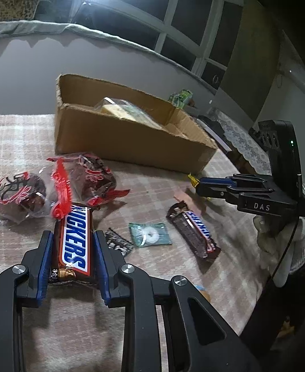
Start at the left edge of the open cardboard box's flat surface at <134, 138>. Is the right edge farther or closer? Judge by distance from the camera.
farther
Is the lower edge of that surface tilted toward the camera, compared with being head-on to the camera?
no
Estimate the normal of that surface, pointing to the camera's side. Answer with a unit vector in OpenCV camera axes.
x=0.27, y=0.81, z=-0.52
